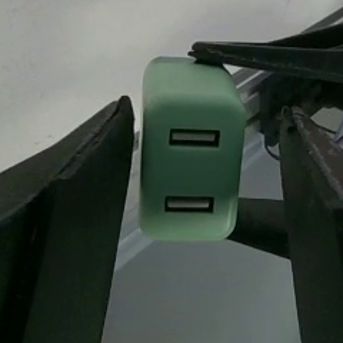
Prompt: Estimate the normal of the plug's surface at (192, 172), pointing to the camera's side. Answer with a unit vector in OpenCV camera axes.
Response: [0.04, 0.42, -0.91]

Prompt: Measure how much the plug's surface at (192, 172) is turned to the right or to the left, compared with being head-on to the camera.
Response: 5° right.

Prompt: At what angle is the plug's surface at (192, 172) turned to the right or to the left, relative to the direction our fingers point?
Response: 10° right.

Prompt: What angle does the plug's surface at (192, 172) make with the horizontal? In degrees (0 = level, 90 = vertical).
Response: 41°.

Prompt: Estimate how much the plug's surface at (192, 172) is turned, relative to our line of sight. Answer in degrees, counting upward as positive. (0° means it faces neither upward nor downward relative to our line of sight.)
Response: -25

